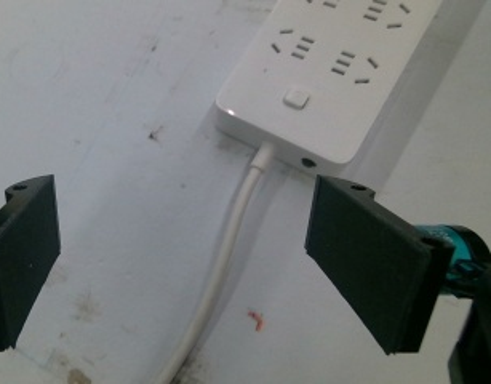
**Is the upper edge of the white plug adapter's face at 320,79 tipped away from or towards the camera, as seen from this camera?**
Away

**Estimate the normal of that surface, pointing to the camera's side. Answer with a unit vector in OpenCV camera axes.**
x=0.06, y=-0.30, z=-0.95

